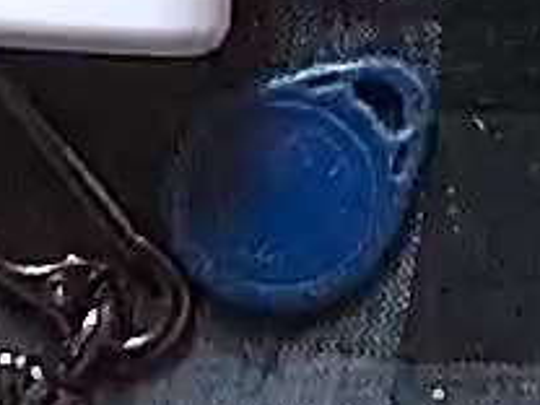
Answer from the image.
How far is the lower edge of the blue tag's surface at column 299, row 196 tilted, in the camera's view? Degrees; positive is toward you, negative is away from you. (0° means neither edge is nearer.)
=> -6
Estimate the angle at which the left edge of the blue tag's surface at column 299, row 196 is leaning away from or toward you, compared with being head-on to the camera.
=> 0°
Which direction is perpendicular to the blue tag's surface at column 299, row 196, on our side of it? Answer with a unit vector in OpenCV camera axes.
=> (-0.01, 0.11, -0.99)
